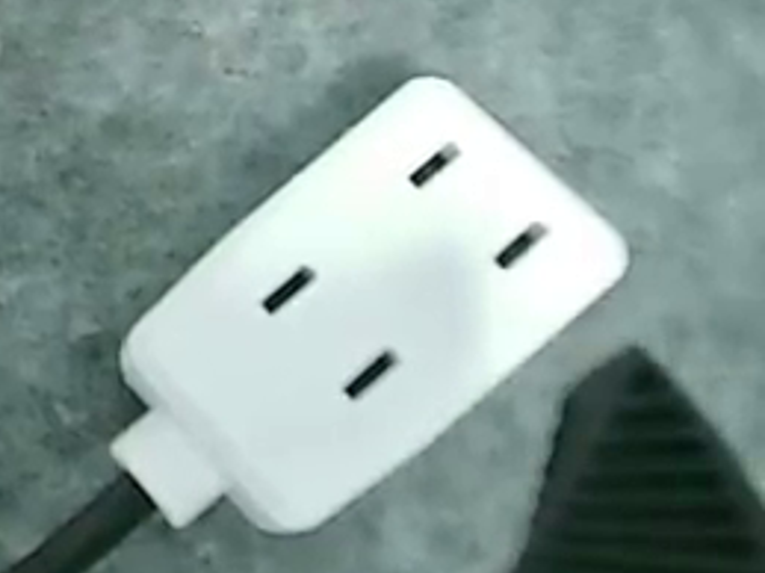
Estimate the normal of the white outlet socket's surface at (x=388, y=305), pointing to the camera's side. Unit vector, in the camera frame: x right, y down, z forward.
x=0.19, y=-0.17, z=-0.97

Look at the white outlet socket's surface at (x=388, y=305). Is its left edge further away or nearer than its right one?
nearer

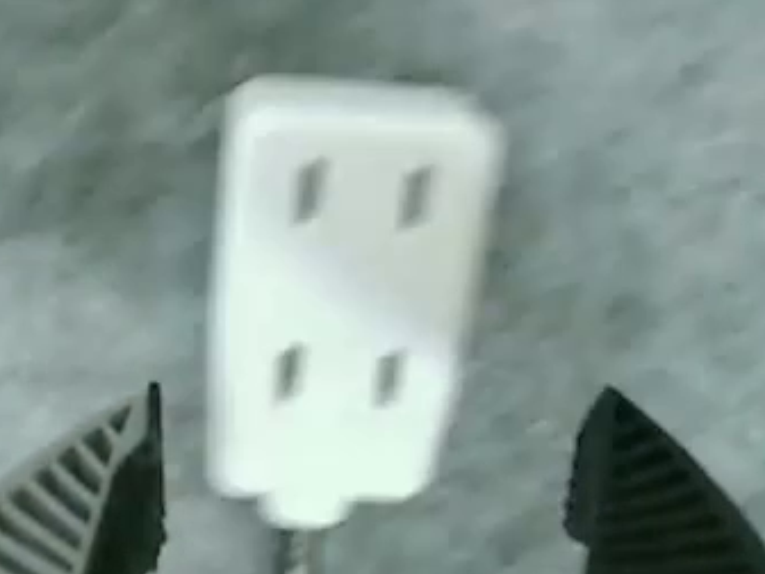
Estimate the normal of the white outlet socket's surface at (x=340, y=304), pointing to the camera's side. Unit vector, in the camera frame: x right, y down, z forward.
x=0.12, y=0.41, z=-0.90

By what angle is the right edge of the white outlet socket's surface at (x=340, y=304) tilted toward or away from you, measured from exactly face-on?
away by 5 deg

